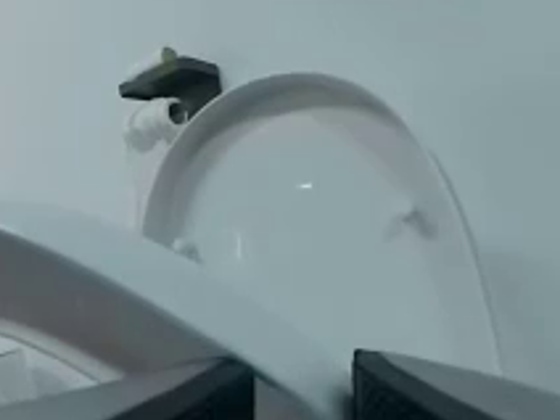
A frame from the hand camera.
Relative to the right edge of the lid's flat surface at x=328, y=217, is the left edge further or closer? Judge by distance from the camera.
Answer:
further
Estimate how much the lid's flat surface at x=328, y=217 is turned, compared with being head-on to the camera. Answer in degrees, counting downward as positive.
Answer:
-2
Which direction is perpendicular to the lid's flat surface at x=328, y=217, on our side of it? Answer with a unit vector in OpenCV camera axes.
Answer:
x=-0.47, y=-0.05, z=-0.88
